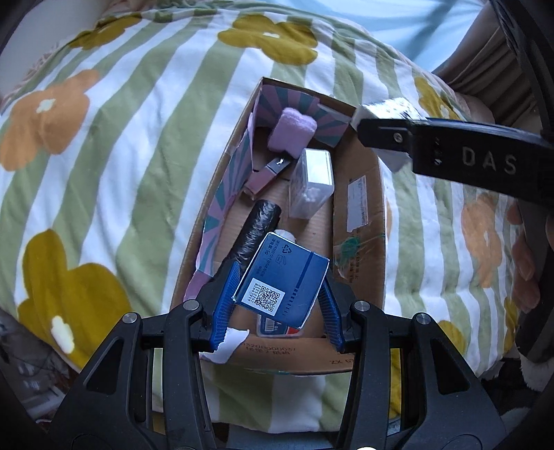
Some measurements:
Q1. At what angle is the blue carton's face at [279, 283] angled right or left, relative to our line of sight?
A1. Right by 5 deg

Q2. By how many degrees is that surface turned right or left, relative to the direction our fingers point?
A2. Right by 4 deg

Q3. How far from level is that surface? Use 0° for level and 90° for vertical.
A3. 11 deg

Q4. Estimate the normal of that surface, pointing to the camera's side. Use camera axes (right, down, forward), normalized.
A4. x=0.08, y=-0.30, z=-0.95

